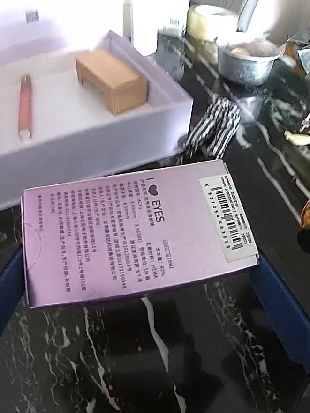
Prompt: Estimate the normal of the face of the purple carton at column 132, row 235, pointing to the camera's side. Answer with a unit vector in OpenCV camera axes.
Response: x=0.06, y=-0.38, z=-0.92

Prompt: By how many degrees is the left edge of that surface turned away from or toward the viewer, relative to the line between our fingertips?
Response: 0°

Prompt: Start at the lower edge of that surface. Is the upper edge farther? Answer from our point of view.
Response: Yes

